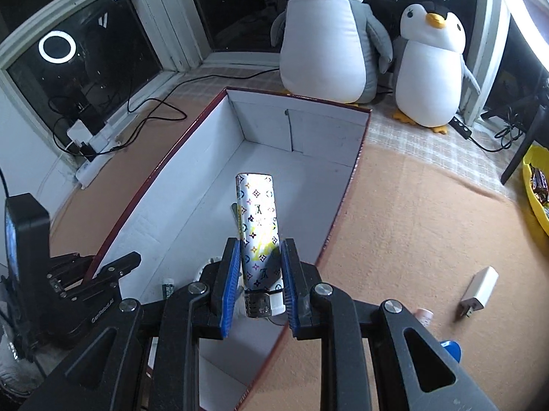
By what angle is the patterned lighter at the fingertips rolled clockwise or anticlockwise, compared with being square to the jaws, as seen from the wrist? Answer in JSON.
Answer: {"direction": "anticlockwise", "degrees": 7}
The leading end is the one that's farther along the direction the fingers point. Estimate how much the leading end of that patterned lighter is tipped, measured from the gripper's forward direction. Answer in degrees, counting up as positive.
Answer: 51
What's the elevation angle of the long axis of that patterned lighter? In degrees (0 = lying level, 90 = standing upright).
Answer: 11°.
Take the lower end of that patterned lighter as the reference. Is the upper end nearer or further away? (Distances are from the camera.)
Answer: Further away.
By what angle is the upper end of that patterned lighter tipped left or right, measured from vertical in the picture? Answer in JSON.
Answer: {"direction": "left", "degrees": 5}
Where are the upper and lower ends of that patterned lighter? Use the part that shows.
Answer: (253,172) and (267,316)
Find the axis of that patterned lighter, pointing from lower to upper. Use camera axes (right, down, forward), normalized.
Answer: [-0.11, -0.94, 0.32]
